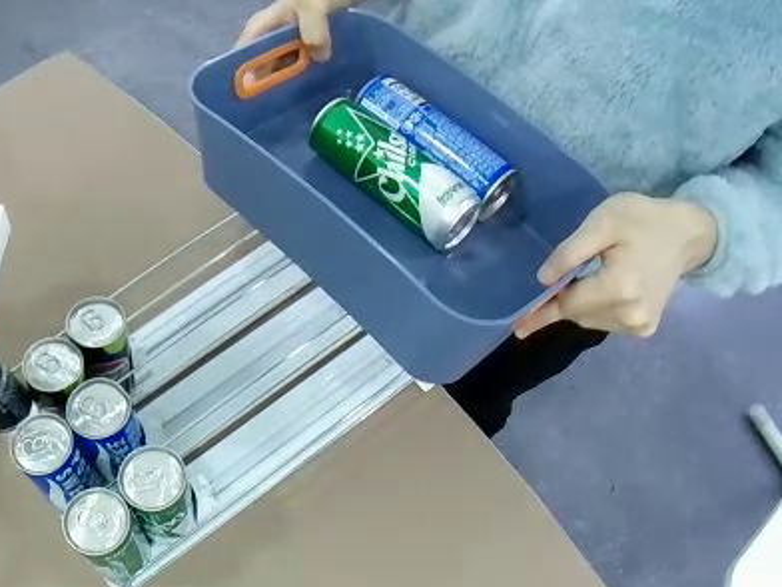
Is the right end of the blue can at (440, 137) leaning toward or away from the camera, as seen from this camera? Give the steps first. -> Ends: right (510, 194); left (366, 84)
Axis, left to right (right, down, forward): [0.70, 0.65, -0.29]
Result: Toward the camera
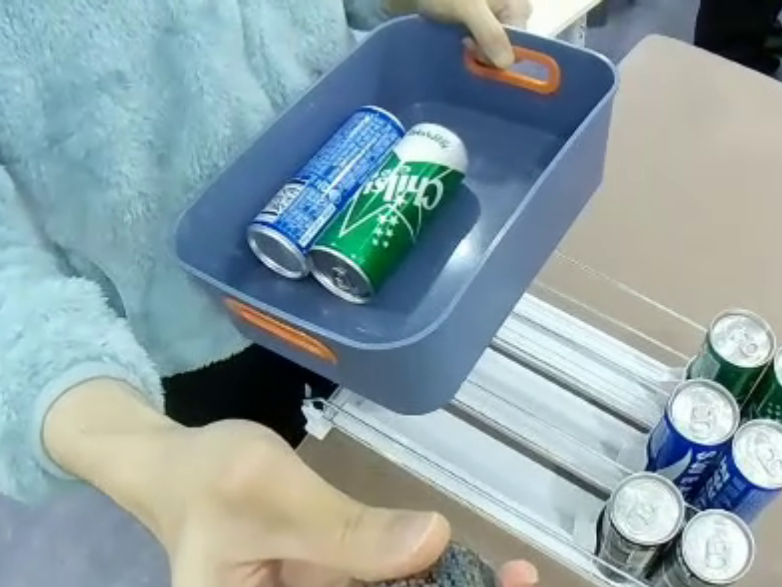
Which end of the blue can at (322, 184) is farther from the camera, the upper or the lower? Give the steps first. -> Ends: upper (389, 112); lower (258, 259)
Axis, lower to upper (right, down, forward): [0.54, -0.73, 0.43]
Result: The upper end
